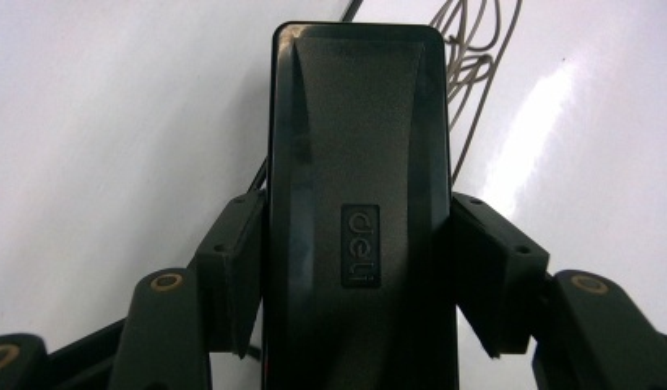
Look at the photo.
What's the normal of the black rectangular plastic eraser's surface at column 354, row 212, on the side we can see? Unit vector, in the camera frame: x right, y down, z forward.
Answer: x=0.05, y=-0.16, z=-0.99
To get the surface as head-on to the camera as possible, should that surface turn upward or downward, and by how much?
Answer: Turn it down by 7 deg
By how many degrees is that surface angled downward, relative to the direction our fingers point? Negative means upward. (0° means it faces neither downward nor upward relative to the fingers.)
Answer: -27
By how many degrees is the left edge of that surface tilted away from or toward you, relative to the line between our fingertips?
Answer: Toward by 1 deg
